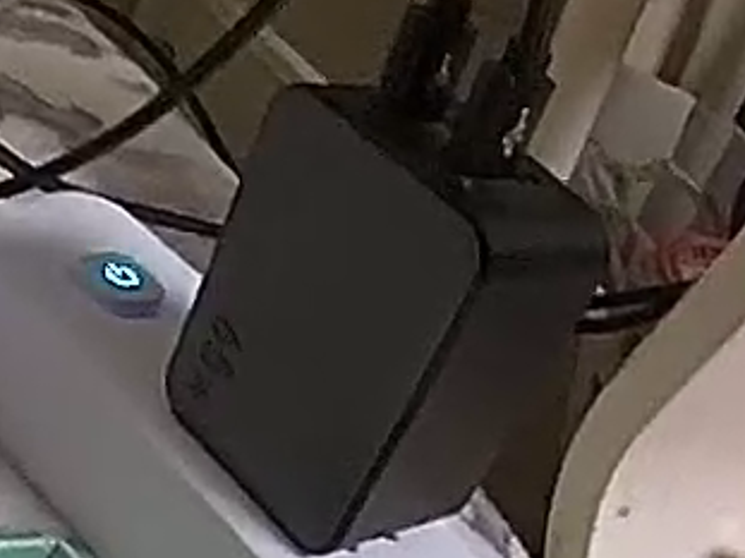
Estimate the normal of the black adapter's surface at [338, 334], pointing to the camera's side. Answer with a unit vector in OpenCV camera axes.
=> x=-0.57, y=0.13, z=-0.81
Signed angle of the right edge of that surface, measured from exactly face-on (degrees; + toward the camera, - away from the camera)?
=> 37
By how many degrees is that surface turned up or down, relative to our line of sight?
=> down by 11°
